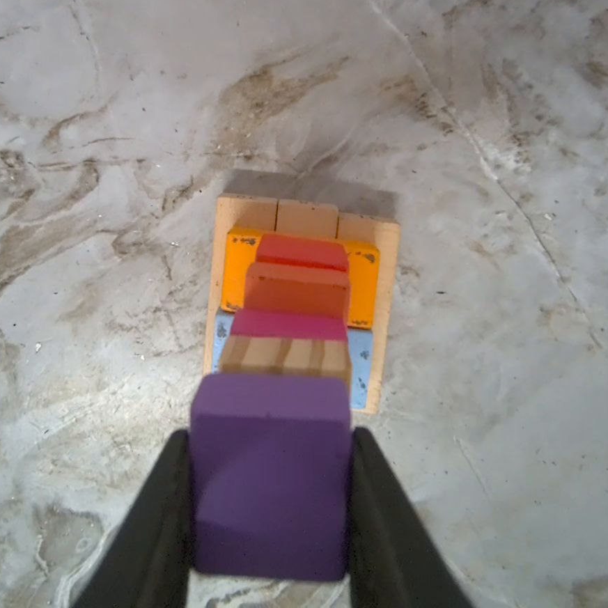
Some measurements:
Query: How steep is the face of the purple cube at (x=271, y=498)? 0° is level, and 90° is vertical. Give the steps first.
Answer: Normal (right, down, forward): (0.02, 0.23, -0.97)
Up: (0.00, 0.31, -0.95)
Result: 5 deg.
